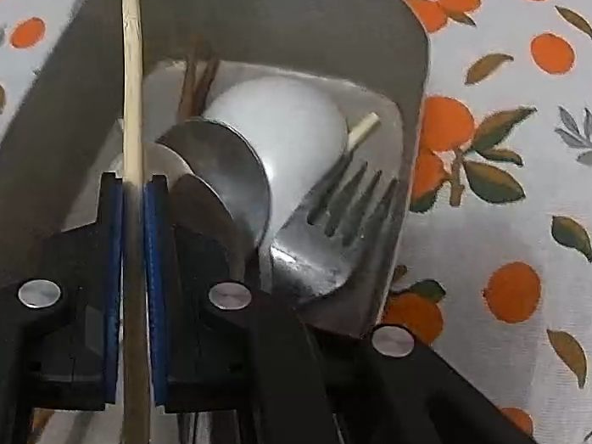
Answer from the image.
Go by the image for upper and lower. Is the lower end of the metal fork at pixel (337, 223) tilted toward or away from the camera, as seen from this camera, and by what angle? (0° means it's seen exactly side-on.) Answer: 36° toward the camera
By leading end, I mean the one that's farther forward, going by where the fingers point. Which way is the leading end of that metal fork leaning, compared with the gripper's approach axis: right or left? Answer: right
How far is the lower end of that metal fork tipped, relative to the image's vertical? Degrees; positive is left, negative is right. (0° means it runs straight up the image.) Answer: 34
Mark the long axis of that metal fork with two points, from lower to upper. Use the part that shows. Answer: (282, 300) and (388, 143)
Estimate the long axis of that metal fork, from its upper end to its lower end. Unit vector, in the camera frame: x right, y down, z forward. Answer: (-0.51, 0.67, -0.53)
